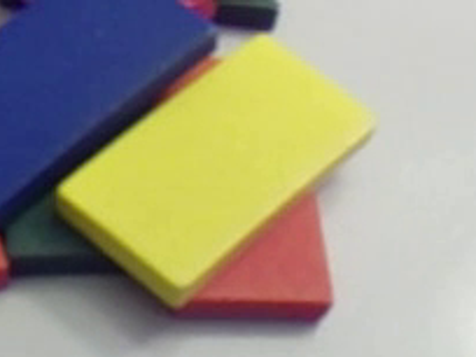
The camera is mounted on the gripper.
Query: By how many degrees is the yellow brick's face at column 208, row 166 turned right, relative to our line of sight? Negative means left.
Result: 11
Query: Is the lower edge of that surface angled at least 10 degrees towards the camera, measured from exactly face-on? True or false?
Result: True
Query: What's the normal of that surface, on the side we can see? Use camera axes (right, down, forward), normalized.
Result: [0.19, -0.53, -0.83]
